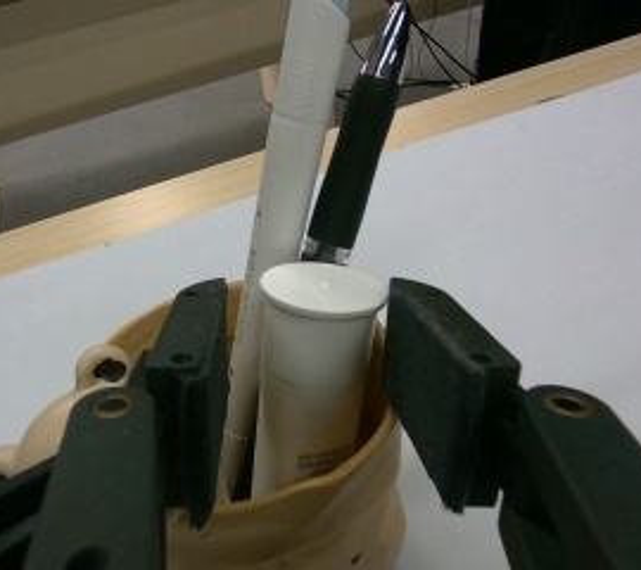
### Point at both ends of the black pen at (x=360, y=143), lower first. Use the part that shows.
(x=321, y=266) and (x=405, y=1)

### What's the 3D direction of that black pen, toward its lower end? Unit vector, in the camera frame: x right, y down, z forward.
[-0.30, 0.93, 0.20]

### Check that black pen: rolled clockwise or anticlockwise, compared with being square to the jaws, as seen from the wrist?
clockwise

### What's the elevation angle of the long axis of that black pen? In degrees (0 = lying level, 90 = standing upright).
53°

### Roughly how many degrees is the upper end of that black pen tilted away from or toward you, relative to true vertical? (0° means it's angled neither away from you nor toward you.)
away by 31°

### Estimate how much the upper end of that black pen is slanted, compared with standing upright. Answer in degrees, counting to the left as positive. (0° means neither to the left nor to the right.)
-24

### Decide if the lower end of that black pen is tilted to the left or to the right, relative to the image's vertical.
left

